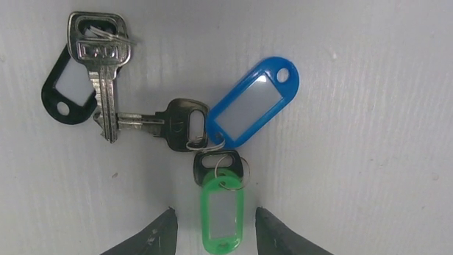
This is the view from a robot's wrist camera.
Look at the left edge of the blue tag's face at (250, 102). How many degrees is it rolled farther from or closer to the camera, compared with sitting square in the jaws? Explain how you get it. Normal (right, down, forward): x=0.09, y=0.21, z=-0.97
Line between the fingertips: x=1.00, y=0.00, z=0.02
Result: 4° closer
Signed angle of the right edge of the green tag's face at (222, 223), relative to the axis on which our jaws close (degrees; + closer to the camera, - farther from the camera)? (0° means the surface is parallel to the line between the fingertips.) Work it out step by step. Normal (right, down, forward): x=0.06, y=0.22, z=-0.97
Line between the fingertips: x=1.00, y=0.00, z=0.02
Result: -2
